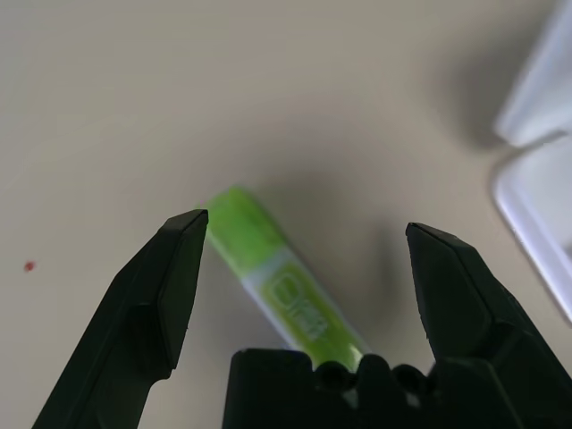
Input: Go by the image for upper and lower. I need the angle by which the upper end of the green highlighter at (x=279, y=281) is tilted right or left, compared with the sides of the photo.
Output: left by 37 deg
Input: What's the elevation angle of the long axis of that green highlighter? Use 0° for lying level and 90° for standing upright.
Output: 2 deg
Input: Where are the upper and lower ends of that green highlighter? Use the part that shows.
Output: (x=213, y=195) and (x=349, y=375)
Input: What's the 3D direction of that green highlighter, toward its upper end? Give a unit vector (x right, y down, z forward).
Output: [-0.61, -0.76, 0.24]
